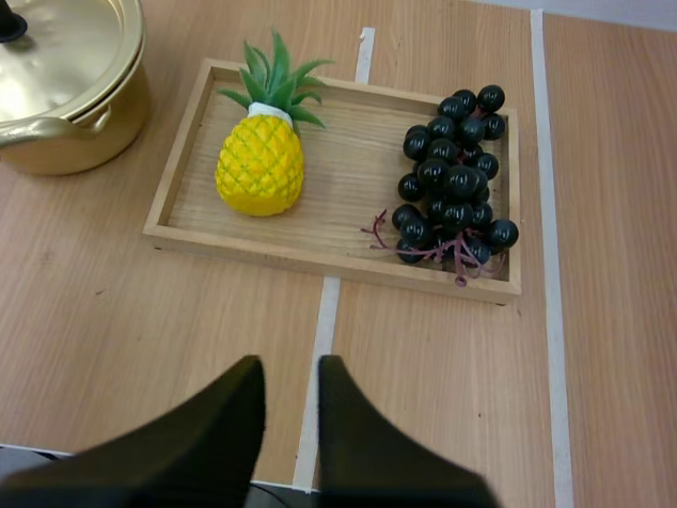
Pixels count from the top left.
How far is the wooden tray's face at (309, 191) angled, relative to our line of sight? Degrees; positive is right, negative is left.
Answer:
0
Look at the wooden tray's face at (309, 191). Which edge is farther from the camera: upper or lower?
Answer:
the upper edge
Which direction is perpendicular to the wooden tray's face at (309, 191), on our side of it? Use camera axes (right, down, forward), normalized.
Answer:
[0.07, -0.35, -0.93]
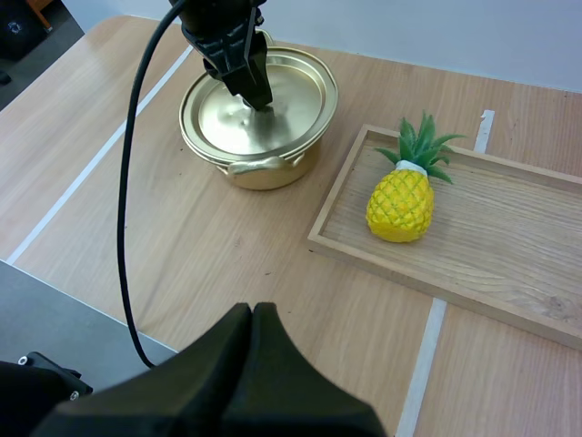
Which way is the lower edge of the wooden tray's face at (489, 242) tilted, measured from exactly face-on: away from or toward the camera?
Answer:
toward the camera
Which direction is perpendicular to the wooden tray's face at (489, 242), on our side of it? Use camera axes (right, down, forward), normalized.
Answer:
[-0.13, -0.49, -0.86]
